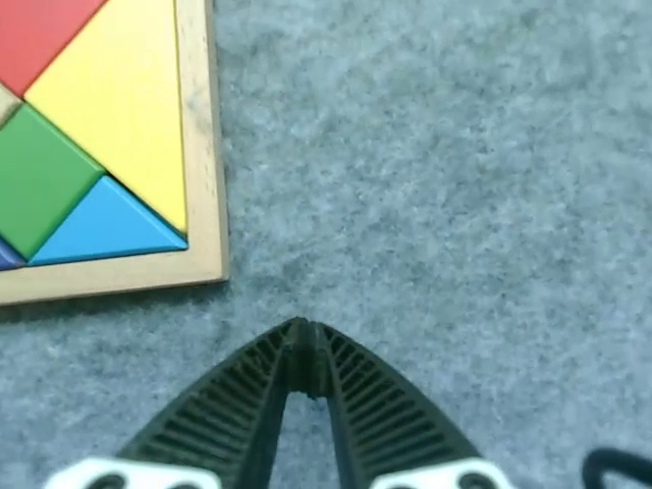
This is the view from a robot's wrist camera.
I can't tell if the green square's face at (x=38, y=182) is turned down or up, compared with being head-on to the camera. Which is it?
up
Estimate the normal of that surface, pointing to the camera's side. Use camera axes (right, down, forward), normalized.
[-0.06, -0.12, -0.99]
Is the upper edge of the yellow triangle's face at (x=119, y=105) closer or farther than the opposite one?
farther
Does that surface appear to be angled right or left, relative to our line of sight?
left
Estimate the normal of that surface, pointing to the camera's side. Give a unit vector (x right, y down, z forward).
[-0.08, -0.13, -0.99]
